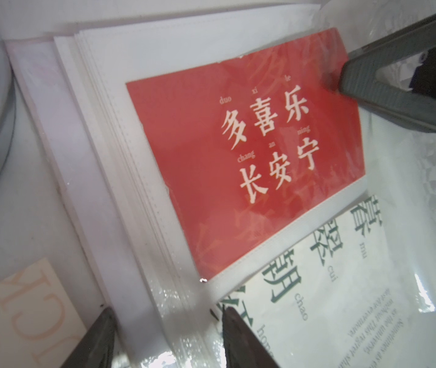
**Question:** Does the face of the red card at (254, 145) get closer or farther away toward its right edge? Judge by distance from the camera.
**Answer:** Farther away

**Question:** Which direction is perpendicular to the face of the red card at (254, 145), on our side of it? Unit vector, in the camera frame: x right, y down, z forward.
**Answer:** [0.61, -0.07, -0.79]

